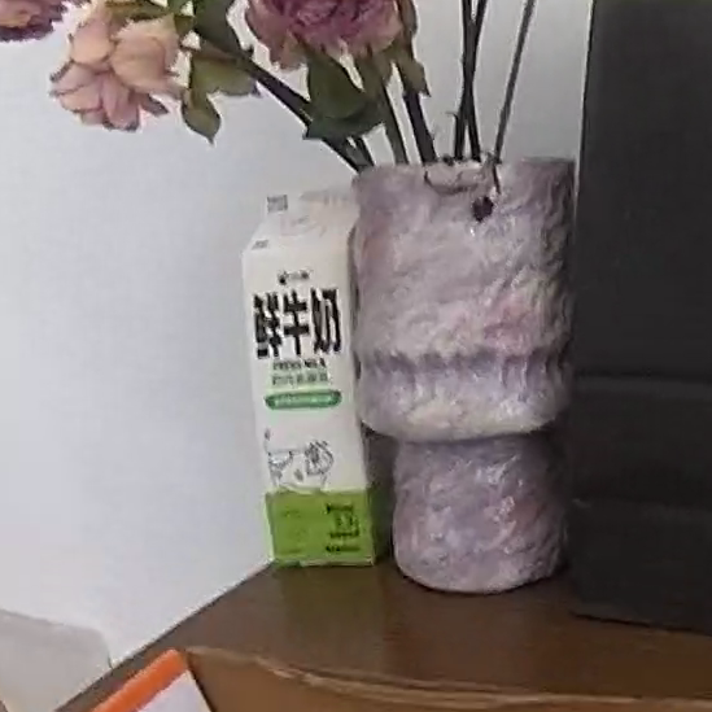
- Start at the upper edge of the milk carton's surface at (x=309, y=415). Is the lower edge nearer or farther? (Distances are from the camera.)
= Farther.
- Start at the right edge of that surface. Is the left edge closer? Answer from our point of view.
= No.
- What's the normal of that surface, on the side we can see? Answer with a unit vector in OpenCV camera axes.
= (-0.34, 0.16, -0.93)
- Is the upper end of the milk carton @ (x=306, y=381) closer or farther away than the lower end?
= Closer.
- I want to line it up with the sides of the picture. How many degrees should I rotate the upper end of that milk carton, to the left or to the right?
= Turn it 5 deg to the right.
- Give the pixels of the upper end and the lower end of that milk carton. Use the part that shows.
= (x=295, y=193) and (x=329, y=569)
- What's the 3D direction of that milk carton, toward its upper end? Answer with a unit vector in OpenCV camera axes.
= (-0.09, -0.99, -0.13)
